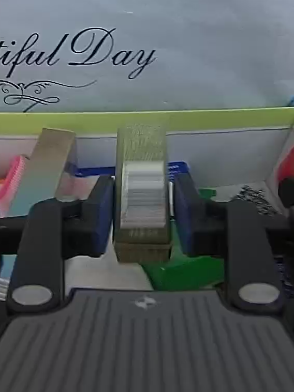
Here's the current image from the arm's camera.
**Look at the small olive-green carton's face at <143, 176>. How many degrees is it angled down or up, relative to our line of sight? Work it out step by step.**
Normal (right, down, forward): [-0.02, -0.49, -0.87]
Result: up by 32 degrees

